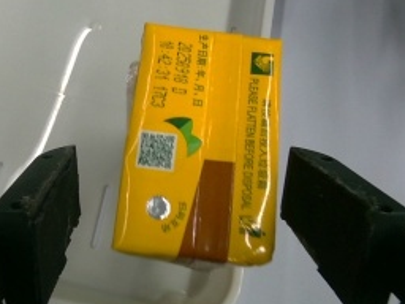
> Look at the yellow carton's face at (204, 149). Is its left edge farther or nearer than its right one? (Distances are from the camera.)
Nearer.
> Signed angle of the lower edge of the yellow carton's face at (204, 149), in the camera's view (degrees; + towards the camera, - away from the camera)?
16
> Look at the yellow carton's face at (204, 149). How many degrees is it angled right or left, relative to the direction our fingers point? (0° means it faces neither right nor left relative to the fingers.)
0°.
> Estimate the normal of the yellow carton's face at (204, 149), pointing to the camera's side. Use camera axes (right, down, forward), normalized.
(0.14, -0.26, -0.96)
